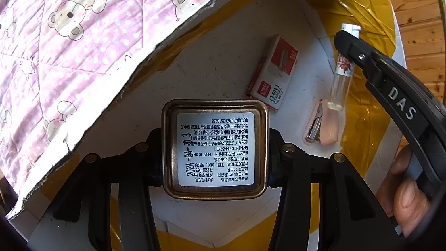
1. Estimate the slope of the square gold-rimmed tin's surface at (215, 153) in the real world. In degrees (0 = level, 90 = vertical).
18 degrees.
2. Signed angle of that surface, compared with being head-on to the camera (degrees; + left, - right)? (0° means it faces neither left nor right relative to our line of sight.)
-4
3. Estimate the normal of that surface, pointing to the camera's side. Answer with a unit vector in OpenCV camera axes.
[0.11, 0.07, -0.99]
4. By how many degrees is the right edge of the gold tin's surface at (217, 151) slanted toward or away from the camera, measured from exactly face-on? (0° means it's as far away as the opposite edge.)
4 degrees away.
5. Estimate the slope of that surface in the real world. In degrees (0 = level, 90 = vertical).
18 degrees.
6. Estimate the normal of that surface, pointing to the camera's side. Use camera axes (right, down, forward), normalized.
[0.11, 0.07, -0.99]
